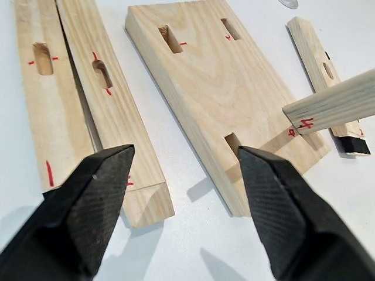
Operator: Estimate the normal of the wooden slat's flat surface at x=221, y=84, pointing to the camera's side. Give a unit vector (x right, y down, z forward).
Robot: [0.29, -0.35, -0.89]
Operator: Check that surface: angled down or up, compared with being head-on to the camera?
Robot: up
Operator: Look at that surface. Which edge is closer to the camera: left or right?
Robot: left
